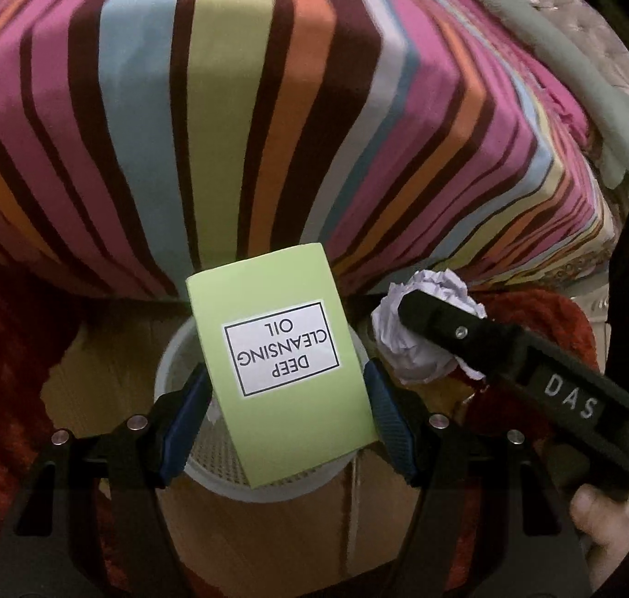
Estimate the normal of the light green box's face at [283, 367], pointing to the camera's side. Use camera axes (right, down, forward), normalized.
[0.31, -0.24, -0.92]

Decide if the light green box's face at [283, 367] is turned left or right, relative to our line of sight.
Right

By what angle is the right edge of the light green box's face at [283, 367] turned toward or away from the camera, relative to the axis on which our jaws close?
Away by 12°

